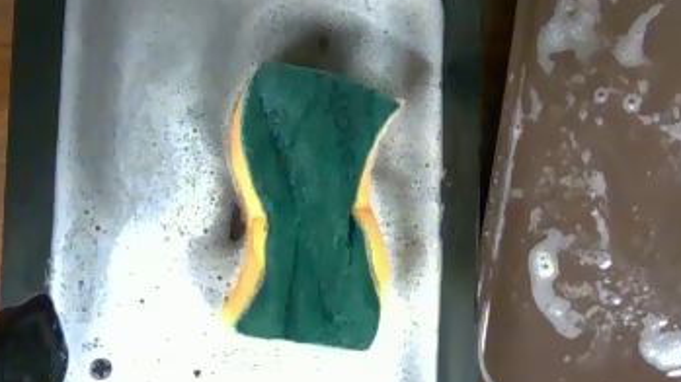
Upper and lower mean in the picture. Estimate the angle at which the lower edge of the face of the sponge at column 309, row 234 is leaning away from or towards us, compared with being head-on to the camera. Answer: Away by 8 degrees
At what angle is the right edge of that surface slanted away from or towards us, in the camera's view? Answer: Away by 3 degrees
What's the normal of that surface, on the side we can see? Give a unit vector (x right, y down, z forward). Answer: x=0.11, y=0.07, z=-0.99
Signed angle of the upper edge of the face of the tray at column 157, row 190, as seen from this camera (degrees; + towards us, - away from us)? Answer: 4
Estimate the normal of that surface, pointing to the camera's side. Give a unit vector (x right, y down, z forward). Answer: x=0.11, y=0.08, z=-0.99
